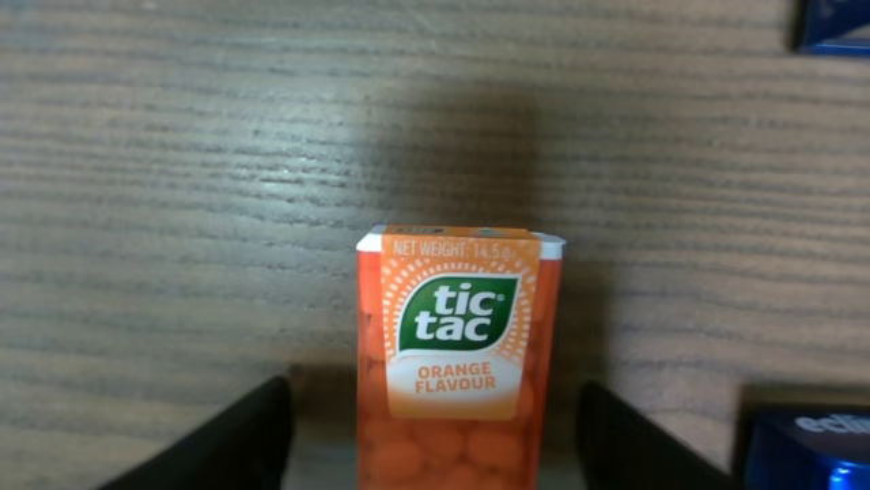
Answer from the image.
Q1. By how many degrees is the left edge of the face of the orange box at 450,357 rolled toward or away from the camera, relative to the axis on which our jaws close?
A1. 4° toward

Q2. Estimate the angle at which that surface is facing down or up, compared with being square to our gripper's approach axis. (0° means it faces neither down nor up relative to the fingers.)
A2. 19° up

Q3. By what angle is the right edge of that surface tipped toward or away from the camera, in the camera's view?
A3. 4° away

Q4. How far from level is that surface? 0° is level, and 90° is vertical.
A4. 2°

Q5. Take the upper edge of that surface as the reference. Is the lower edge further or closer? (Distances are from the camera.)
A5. further

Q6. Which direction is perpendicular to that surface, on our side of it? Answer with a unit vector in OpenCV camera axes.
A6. (0.03, 0.14, -0.99)

